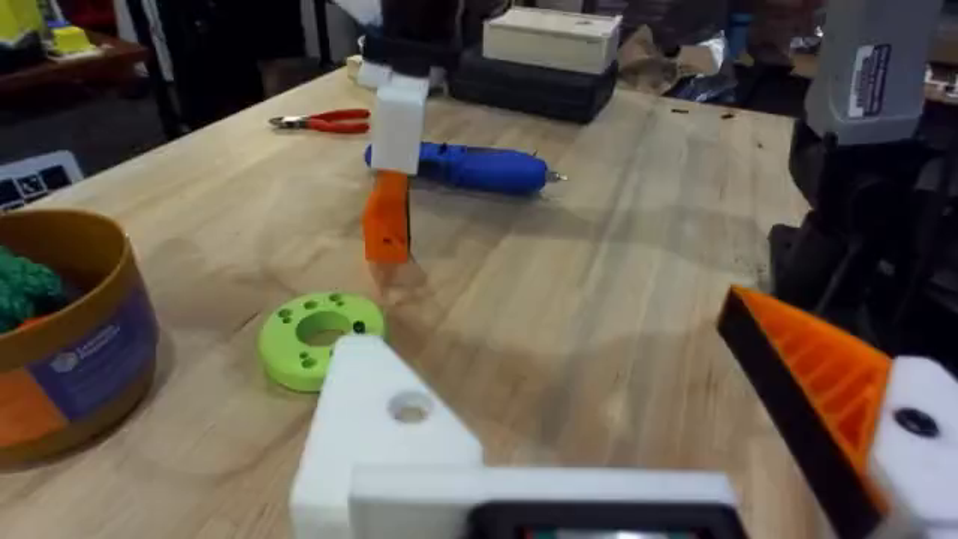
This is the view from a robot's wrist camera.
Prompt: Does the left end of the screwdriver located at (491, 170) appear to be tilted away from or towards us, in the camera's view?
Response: Away

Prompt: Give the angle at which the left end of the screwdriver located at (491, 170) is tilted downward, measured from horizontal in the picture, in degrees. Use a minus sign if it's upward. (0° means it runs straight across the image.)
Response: -7

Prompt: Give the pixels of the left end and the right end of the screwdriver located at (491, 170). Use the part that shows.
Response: (419, 161) and (563, 179)

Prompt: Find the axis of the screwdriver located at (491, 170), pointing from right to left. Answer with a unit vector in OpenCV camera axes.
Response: x=-0.97, y=-0.16, z=0.18

